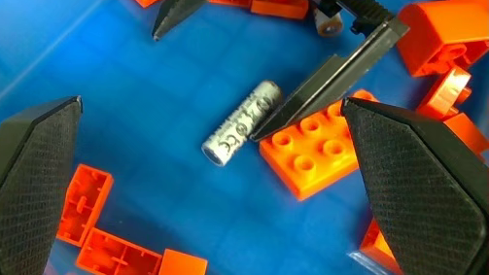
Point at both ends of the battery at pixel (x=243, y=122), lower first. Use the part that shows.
(x=210, y=159) and (x=276, y=85)

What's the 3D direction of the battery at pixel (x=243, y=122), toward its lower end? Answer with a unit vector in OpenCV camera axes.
(-0.61, 0.70, -0.36)

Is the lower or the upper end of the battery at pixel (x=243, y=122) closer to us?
The lower end.

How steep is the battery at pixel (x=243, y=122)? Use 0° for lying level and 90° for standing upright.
0°.

